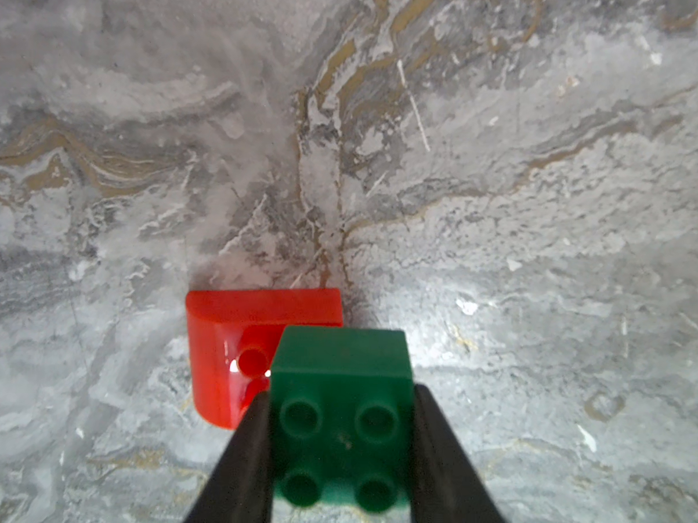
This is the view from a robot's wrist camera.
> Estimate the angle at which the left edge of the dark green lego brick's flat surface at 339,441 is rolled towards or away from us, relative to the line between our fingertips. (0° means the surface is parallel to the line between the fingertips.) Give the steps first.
Normal (right, down, forward): x=-0.03, y=0.25, z=-0.97
Line between the fingertips: x=1.00, y=-0.01, z=0.02
Result: 3° away
